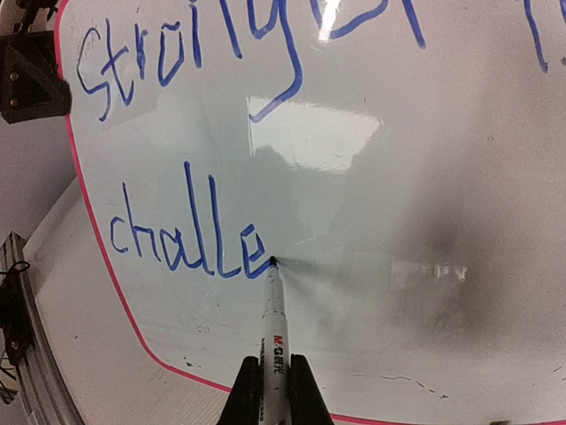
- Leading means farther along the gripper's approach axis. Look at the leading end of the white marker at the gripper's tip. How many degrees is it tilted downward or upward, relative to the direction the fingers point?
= 1 deg downward
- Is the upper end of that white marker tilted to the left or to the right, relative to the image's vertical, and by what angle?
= 0 deg
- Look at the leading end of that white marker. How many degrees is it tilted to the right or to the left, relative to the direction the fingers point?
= 0 deg
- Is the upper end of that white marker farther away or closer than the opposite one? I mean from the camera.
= farther away
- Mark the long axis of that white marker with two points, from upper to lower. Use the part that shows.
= (274, 257) and (274, 424)
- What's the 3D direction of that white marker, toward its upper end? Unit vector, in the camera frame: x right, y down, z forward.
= (-0.03, -0.43, 0.90)
